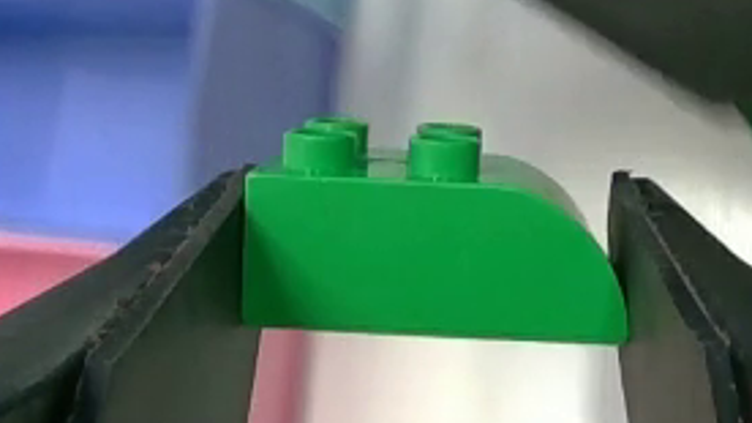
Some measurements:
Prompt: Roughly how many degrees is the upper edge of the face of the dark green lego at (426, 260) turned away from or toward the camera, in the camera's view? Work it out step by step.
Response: Normal (right, down, forward): (-0.11, 0.21, -0.97)
Result: 15 deg toward the camera

